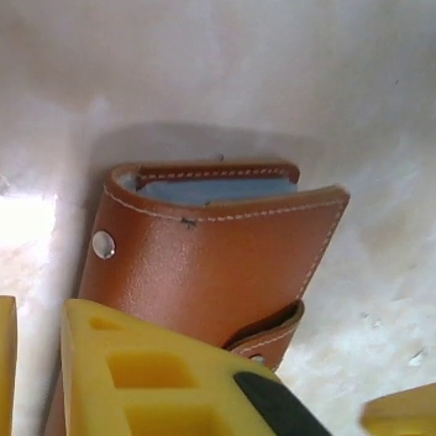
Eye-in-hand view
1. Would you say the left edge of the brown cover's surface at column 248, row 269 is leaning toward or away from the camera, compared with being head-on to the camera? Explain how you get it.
Normal (right, down, forward): [0.67, 0.49, -0.55]
Result: toward
